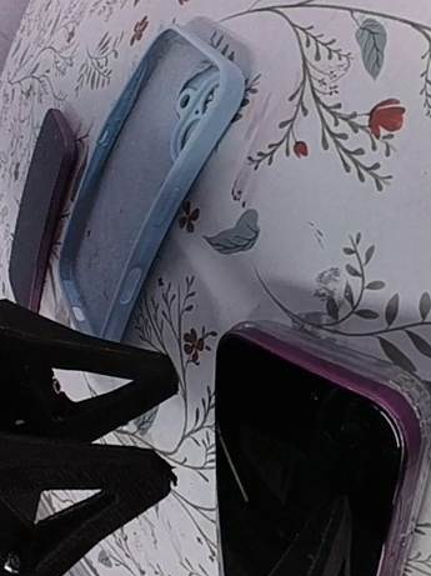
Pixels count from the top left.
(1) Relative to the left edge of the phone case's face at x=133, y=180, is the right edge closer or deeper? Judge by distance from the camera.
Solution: Closer.
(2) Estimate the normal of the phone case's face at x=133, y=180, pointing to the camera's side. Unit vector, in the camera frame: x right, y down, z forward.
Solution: (-0.74, 0.02, -0.67)
